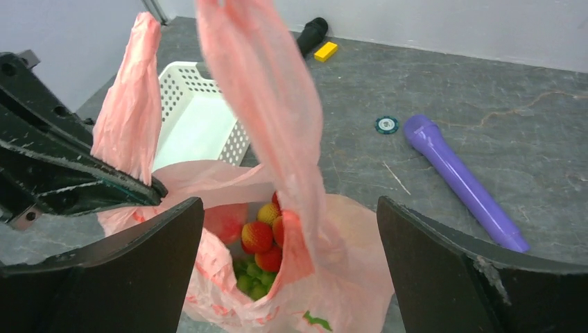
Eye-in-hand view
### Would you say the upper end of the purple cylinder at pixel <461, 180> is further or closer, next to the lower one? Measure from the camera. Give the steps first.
Ends: upper <410, 118>; lower <520, 253>
Axis, lower to upper (right, down, forward): (-0.38, -0.78, 0.50)
Result: further

